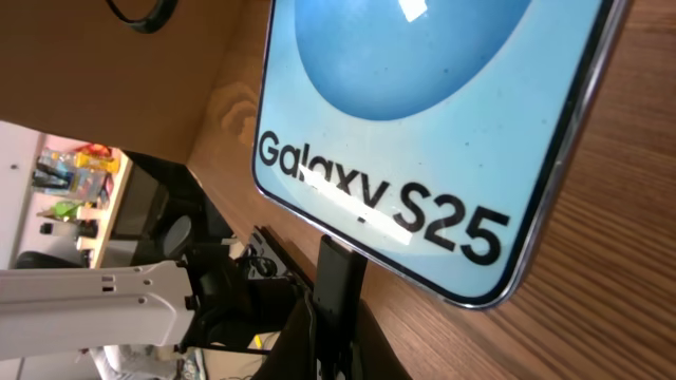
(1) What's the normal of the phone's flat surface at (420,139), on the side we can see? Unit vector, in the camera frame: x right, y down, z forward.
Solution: [-0.66, 0.07, -0.75]
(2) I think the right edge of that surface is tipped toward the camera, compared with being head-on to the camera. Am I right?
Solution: Yes.
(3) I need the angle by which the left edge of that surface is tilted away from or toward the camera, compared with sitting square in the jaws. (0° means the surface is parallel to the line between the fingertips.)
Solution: 41° away.
